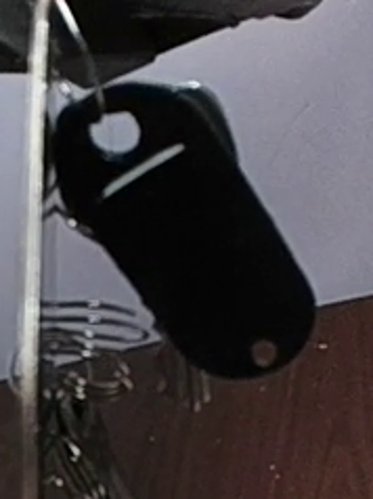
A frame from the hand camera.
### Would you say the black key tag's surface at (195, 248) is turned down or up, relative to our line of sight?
down

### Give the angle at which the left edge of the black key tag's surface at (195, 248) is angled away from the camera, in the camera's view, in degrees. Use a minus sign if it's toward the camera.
-4

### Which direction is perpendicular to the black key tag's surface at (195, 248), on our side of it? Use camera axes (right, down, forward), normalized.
x=0.06, y=0.29, z=-0.96

